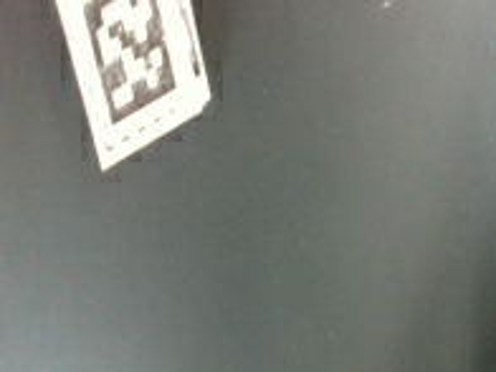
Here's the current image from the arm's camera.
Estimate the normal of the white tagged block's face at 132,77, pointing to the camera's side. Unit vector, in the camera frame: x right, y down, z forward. x=-0.01, y=0.13, z=-0.99
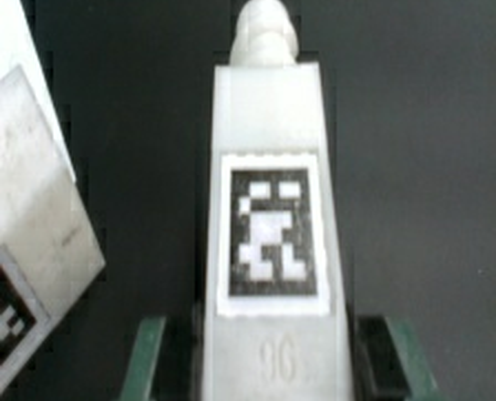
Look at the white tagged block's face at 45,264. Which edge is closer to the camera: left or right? left
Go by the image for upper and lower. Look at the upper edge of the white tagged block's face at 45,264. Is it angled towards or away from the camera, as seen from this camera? towards
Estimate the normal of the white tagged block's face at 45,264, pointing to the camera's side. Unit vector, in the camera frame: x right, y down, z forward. x=0.66, y=0.59, z=-0.45
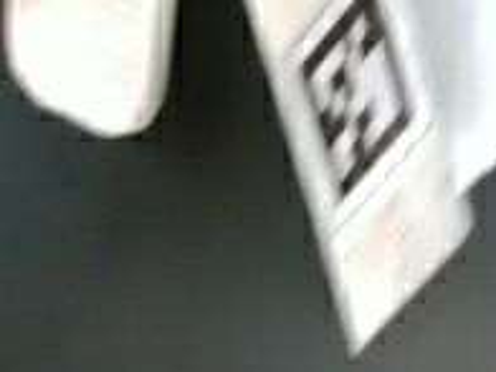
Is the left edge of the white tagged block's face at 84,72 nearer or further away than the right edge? further away
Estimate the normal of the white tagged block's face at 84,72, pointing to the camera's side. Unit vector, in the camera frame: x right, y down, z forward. x=-0.12, y=0.12, z=-0.99
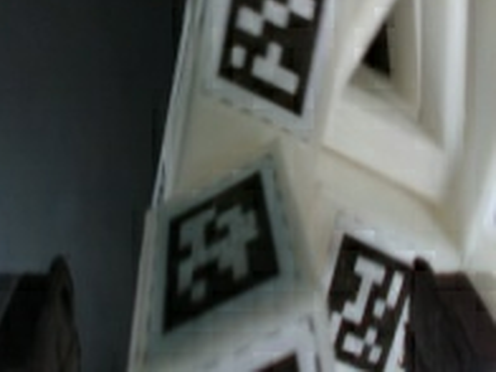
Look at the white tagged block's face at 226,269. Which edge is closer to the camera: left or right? right
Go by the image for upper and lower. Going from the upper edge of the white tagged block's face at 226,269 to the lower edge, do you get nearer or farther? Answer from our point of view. nearer
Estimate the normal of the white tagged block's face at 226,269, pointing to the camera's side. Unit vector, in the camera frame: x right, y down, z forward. x=-0.26, y=-0.82, z=-0.51
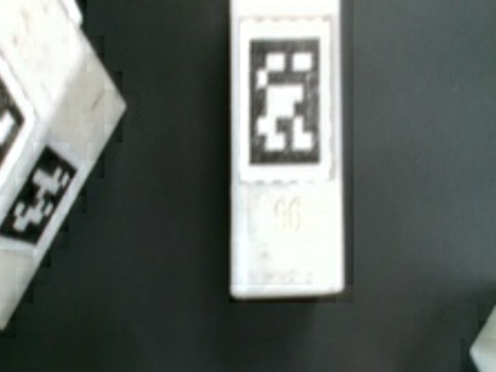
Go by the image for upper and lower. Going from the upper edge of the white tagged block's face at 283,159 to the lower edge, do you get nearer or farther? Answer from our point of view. nearer
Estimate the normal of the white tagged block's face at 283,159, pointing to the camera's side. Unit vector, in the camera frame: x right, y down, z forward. x=0.00, y=-0.18, z=-0.98
